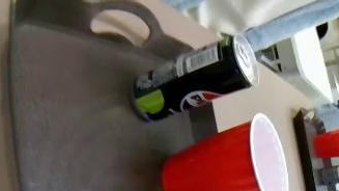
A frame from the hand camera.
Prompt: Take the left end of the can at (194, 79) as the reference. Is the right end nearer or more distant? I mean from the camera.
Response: nearer

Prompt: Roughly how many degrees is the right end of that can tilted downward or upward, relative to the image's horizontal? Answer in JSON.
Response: {"direction": "up", "degrees": 22}

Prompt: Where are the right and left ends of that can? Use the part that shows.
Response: (255, 56) and (134, 105)

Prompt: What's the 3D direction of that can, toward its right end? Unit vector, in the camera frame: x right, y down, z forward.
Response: (0.83, -0.35, -0.44)

